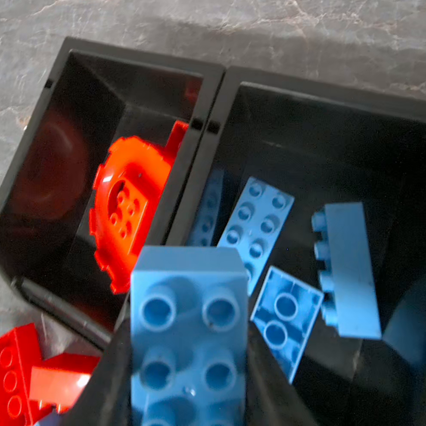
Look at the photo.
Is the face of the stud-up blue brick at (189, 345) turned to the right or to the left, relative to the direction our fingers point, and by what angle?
left by 1°
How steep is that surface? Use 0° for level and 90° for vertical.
24°
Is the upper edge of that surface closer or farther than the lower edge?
closer
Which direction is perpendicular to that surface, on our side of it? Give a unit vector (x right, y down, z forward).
[0.07, 0.17, -0.98]
